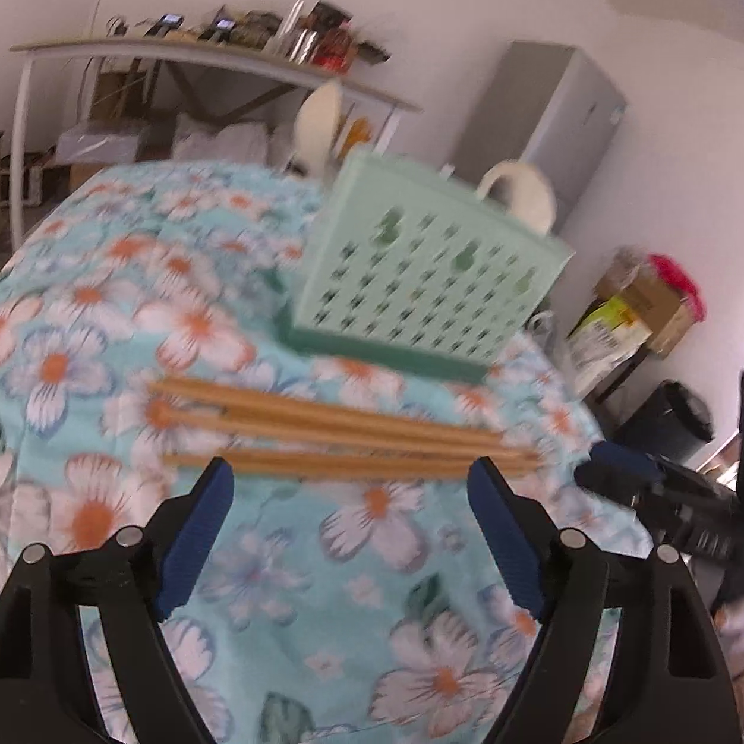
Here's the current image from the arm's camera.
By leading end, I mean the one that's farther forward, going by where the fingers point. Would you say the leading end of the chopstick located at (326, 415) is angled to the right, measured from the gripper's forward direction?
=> yes
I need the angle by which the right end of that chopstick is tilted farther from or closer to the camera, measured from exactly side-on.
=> farther by 25 degrees
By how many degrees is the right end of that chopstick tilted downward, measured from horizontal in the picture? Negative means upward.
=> 10
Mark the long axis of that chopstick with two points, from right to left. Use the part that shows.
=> (502, 442) and (151, 381)
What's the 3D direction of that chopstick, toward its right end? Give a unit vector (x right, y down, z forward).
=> (0.88, 0.20, 0.43)
